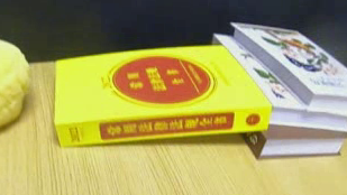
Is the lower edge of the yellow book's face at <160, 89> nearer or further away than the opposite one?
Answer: Nearer
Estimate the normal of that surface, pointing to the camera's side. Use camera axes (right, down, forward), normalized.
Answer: x=0.01, y=-0.81, z=-0.58
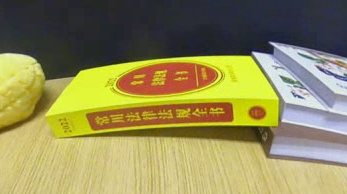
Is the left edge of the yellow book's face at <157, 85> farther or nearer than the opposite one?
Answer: Farther
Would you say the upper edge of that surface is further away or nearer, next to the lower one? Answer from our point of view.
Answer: Further away
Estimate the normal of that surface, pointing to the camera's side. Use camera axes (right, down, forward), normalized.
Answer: x=-0.15, y=-0.89, z=-0.43
